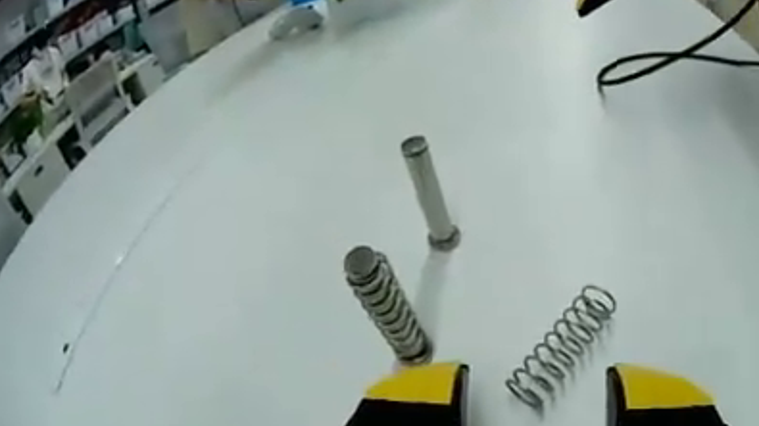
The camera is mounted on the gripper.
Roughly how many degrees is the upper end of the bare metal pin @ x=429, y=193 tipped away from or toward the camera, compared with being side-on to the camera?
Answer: Toward the camera by 39 deg.
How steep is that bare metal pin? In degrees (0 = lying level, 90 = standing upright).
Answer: 88 deg.
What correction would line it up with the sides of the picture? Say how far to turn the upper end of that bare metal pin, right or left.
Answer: Turn it right by 19 deg.
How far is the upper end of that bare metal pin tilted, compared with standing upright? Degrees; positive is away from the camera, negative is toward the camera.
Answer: -2
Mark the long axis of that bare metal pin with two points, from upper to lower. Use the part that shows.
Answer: x=411, y=136 and x=448, y=249
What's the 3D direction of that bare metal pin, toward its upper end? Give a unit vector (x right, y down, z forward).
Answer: [-0.33, -0.71, -0.62]
